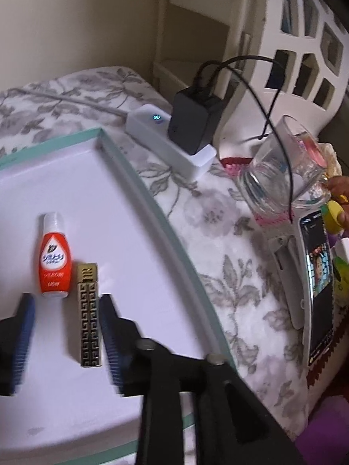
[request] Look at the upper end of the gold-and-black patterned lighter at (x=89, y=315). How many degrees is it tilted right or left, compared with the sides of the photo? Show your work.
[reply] Ends: upper (x=86, y=263); lower (x=91, y=366)
Result: Left by 2°
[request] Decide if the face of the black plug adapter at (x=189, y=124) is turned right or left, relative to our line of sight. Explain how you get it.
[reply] Normal (right, down, forward): [-0.63, 0.60, -0.49]
Result: Left
